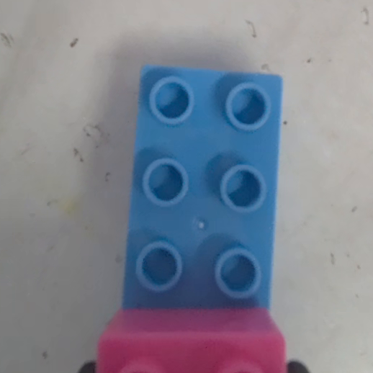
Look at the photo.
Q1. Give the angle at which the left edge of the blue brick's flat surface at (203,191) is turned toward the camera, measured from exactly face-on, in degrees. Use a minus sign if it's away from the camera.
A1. 0

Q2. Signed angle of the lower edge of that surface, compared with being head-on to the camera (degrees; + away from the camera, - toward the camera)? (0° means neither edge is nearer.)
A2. 4

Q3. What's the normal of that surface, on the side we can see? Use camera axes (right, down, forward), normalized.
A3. x=-0.03, y=0.05, z=-1.00

